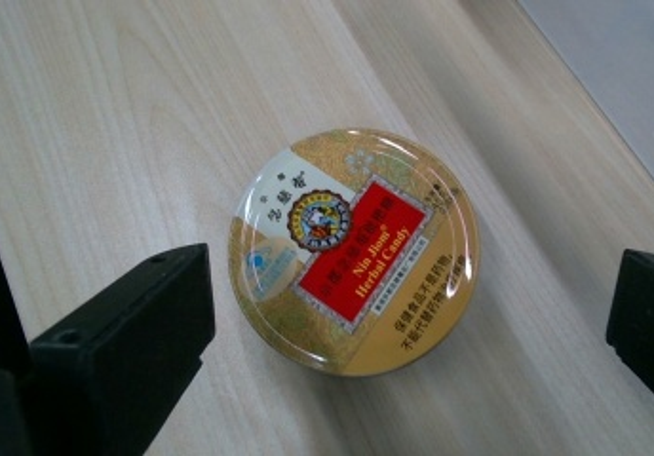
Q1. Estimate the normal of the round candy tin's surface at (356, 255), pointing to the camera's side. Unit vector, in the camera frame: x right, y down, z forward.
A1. x=-0.12, y=-0.25, z=-0.96

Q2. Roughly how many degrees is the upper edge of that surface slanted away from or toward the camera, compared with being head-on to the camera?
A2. Away from the camera by 11°

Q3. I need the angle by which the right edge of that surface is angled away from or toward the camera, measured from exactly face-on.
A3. Toward the camera by 3°

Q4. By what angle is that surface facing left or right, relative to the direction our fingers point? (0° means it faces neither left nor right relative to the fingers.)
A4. Left by 2°

